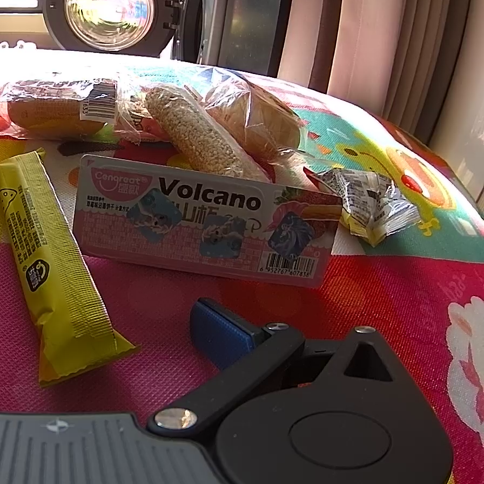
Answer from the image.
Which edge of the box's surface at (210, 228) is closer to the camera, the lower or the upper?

upper

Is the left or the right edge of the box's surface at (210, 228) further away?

right

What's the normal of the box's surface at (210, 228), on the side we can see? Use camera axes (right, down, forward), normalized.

(0.22, 0.29, -0.93)

